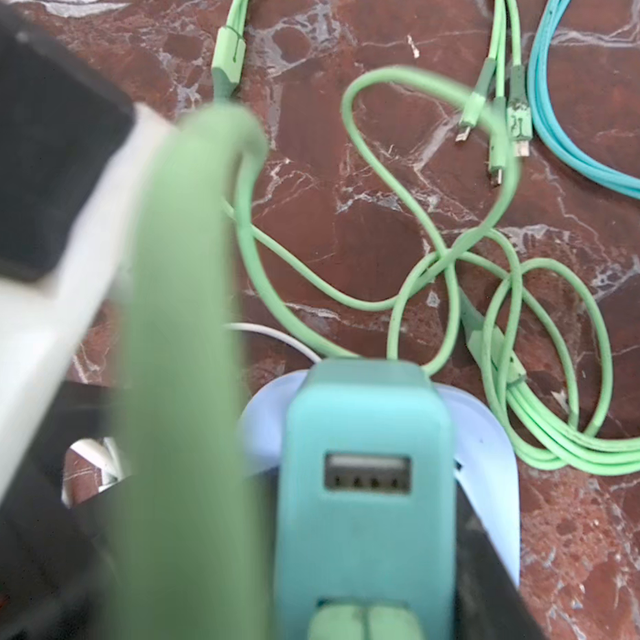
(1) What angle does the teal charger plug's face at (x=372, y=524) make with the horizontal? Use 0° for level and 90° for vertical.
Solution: 4°
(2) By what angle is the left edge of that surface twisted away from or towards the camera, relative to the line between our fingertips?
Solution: 3° away from the camera
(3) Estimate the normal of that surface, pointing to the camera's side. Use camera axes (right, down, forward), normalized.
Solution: (-0.13, 0.02, -0.99)
